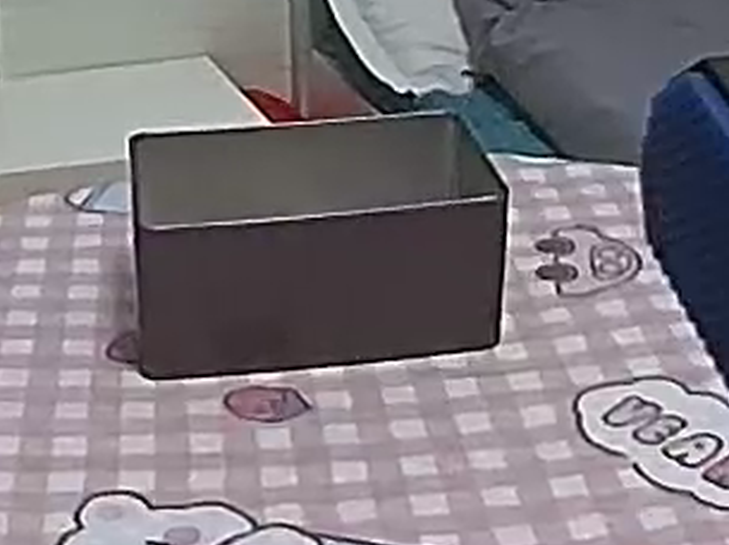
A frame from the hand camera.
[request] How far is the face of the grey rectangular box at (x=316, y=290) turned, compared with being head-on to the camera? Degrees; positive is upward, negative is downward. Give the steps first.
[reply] Normal (right, down, forward): x=0.18, y=0.46, z=-0.87
Result: -28
